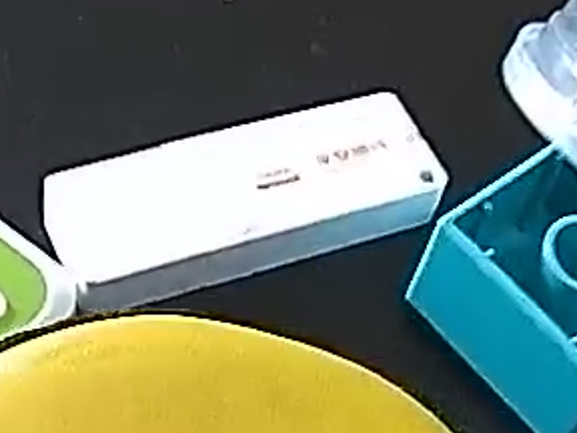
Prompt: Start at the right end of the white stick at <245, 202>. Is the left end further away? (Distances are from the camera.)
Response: No.

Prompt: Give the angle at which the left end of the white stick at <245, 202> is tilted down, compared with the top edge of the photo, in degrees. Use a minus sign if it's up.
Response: 16

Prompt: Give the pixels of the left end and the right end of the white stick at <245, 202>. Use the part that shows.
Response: <51, 259> and <440, 147>

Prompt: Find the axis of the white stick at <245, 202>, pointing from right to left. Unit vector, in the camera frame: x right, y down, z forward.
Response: x=-0.89, y=0.27, z=-0.37

